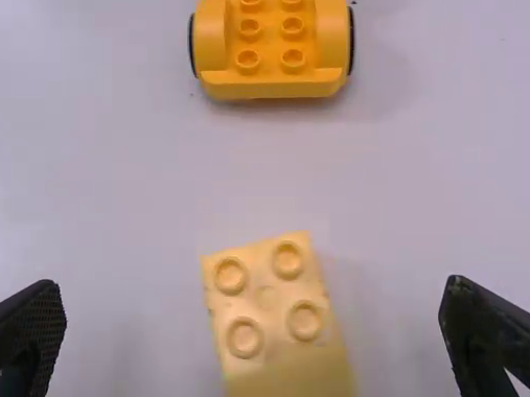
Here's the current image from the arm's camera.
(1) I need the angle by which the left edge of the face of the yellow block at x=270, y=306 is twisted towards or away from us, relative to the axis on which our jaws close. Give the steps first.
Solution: Normal (right, down, forward): [0.06, -0.32, -0.95]
Line between the fingertips: [1.00, -0.01, 0.03]
Result: towards by 2°
